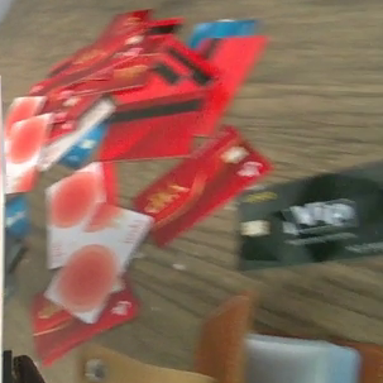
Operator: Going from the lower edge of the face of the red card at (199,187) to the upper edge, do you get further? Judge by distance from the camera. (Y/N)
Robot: Y
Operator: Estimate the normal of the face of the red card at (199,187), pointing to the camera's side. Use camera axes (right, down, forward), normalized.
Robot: (-0.46, -0.49, -0.75)
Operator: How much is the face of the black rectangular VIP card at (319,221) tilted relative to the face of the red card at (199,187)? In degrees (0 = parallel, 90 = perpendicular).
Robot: 0 degrees
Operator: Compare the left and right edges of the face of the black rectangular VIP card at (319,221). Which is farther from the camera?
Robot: The left edge
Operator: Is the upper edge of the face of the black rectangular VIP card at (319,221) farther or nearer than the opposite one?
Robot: Farther
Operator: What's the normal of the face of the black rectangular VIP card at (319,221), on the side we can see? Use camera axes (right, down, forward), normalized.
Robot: (-0.46, -0.49, -0.75)
